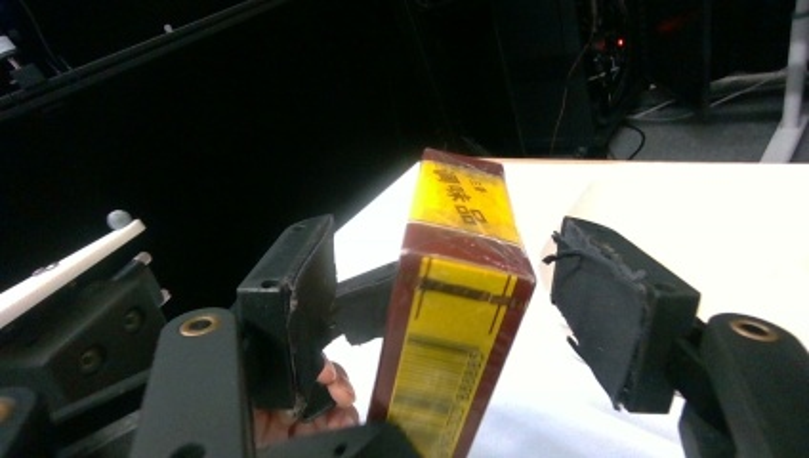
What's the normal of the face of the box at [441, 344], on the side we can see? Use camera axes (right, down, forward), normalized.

[0.06, 0.47, -0.88]

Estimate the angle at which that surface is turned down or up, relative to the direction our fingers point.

10 deg down

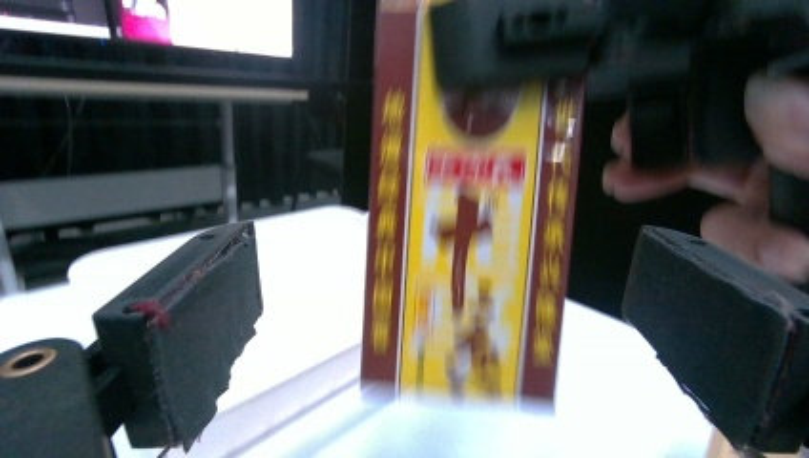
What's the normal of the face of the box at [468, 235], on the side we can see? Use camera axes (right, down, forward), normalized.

[-0.12, 0.12, -0.98]

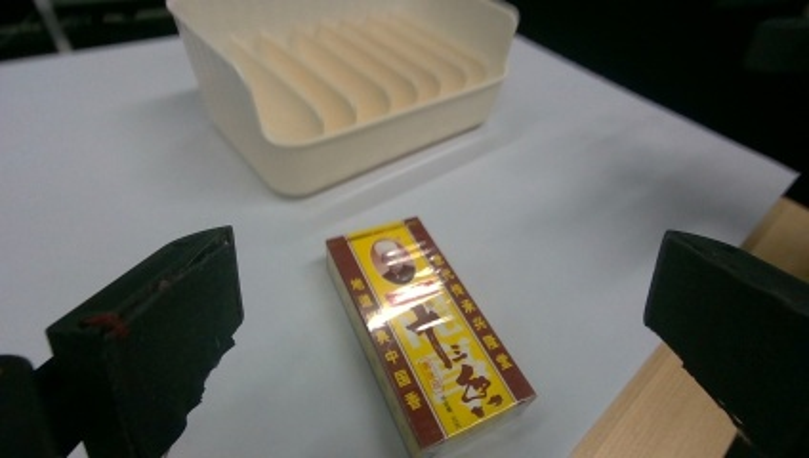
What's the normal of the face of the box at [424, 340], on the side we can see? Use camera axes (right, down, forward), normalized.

[0.12, -0.69, -0.72]

